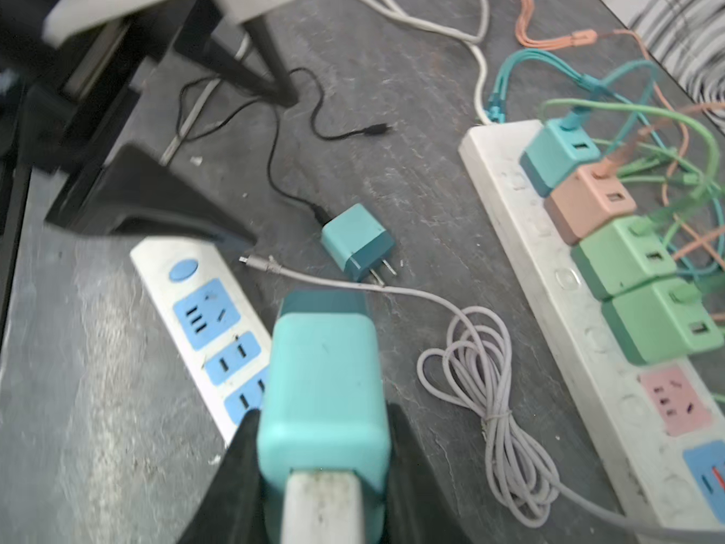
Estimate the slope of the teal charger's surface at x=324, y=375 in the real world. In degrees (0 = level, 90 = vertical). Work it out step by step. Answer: Normal (right, down, forward): (0.07, -0.81, -0.59)
Up: (0.19, -0.37, -0.91)
Result: 32 degrees
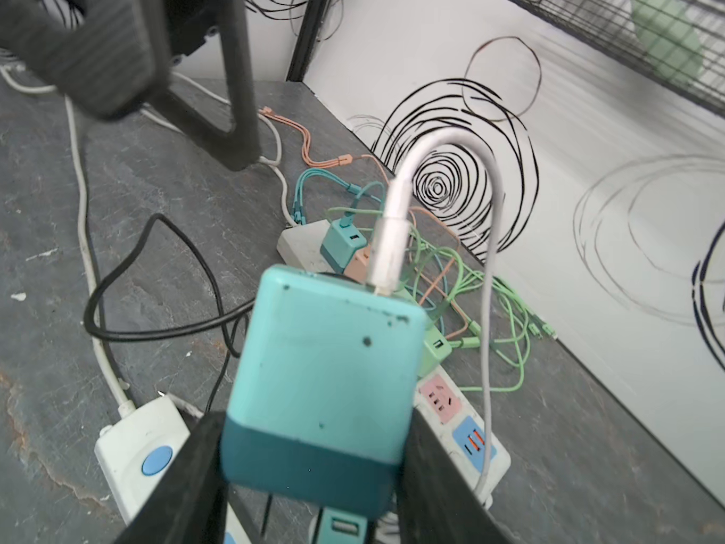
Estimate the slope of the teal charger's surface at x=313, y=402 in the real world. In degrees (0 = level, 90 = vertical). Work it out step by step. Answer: Normal (right, down, forward): (0.17, 0.05, -0.98)
Up: (0.43, -0.61, -0.66)
Result: 46 degrees
